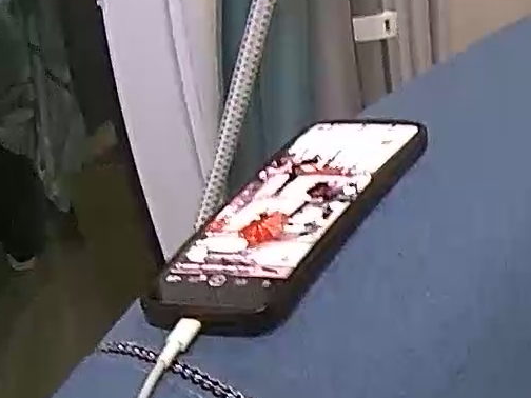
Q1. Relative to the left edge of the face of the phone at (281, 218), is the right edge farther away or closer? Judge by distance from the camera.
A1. closer

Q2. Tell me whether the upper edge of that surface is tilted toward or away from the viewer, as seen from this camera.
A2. away

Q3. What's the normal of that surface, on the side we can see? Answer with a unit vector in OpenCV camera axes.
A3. x=-0.23, y=-0.86, z=-0.45

